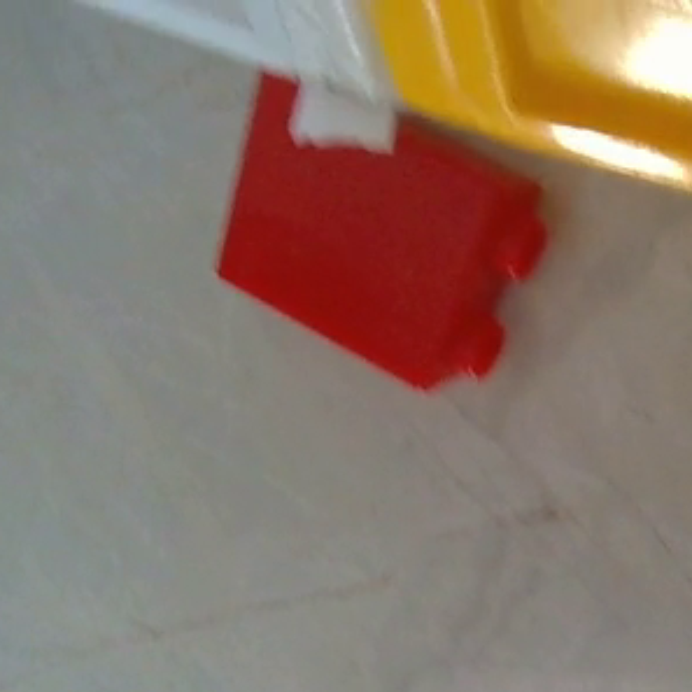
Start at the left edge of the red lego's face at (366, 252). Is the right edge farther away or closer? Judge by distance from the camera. closer
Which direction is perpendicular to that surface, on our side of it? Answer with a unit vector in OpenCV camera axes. [-0.52, 0.20, -0.83]
